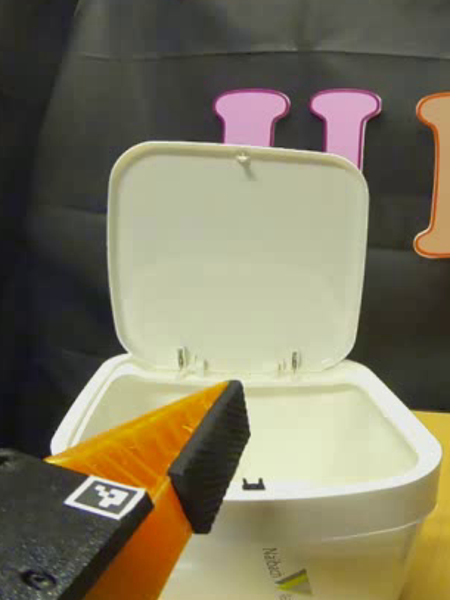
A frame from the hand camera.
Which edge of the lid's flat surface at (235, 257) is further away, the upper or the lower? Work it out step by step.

Normal (right, down, forward): (-0.07, 0.39, -0.92)
Result: Lower.

